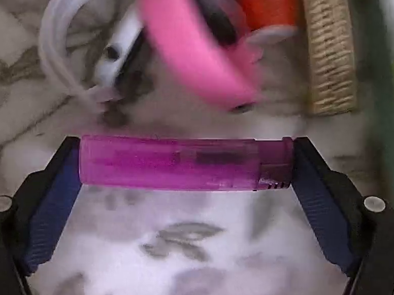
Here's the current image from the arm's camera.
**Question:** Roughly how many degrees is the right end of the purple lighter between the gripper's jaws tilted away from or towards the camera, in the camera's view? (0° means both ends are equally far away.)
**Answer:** 3 degrees away

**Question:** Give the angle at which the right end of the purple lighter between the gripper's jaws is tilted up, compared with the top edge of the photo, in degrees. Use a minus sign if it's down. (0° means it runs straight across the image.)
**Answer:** -2

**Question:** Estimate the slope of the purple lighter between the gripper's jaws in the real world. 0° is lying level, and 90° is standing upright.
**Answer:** 5 degrees

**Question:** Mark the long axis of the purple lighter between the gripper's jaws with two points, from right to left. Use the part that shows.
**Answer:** <293, 166> and <78, 157>

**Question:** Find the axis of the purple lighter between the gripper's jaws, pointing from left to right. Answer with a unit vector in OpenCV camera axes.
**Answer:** (1.00, 0.04, 0.08)

